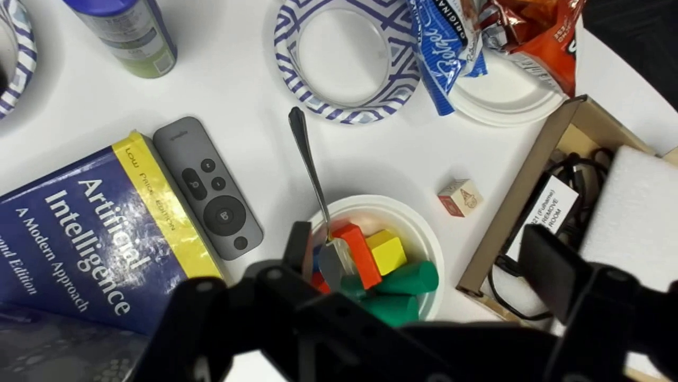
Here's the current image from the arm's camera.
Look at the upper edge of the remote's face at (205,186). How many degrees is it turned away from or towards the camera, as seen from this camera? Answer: away from the camera by 1°
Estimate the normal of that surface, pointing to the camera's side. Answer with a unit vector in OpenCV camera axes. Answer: (0.25, -0.01, -0.97)
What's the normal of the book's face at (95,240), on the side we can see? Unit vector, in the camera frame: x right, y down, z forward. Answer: (0.22, 0.01, -0.97)
